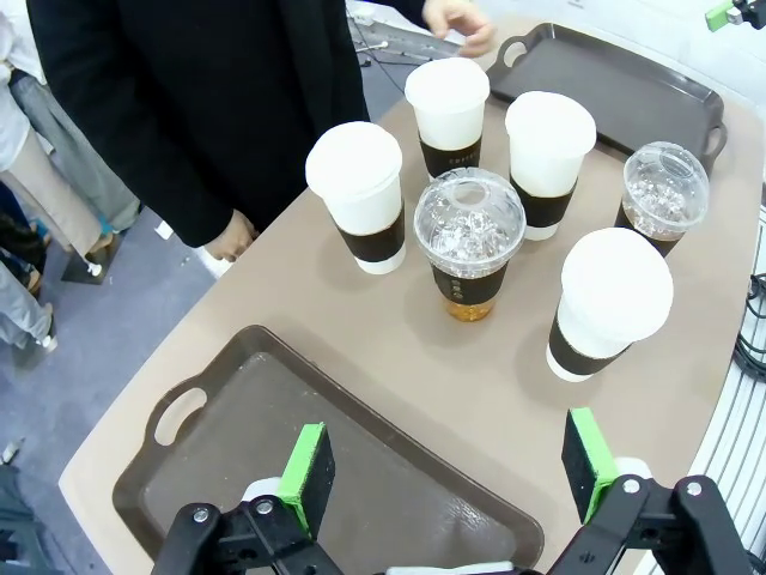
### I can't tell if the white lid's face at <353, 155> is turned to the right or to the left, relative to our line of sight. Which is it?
To the left

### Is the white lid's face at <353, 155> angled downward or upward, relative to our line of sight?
Upward

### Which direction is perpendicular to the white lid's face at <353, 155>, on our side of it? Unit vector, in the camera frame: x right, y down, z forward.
[-0.09, -0.41, -0.91]

